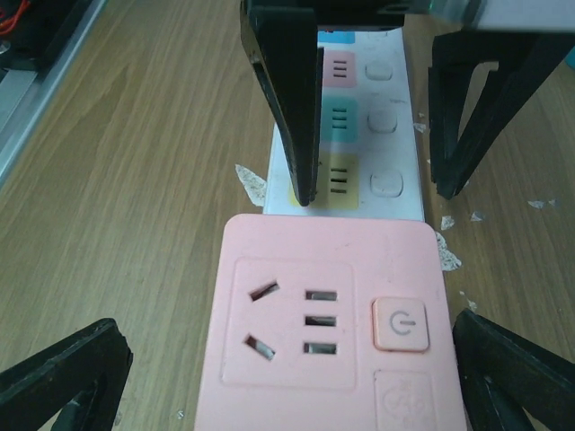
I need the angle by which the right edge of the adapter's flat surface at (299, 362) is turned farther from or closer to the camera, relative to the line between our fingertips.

Closer by 1°

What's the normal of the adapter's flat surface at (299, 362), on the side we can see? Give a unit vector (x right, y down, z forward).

x=-0.02, y=-0.49, z=-0.87

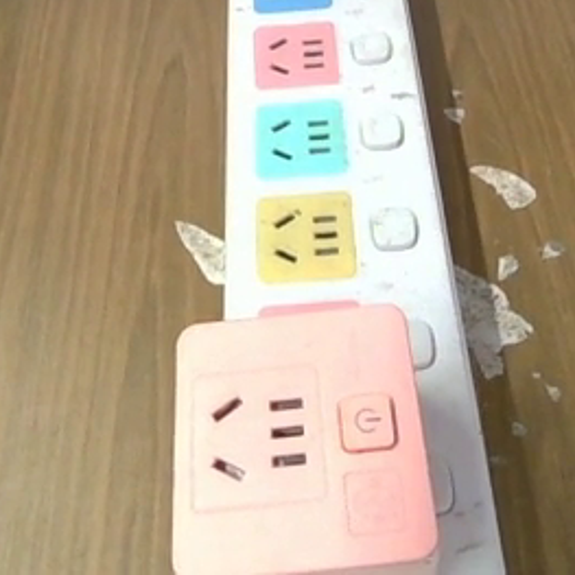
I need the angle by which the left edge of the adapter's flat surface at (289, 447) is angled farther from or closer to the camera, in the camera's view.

Farther by 7°

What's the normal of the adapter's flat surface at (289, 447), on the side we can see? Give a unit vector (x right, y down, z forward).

x=-0.11, y=-0.42, z=-0.90

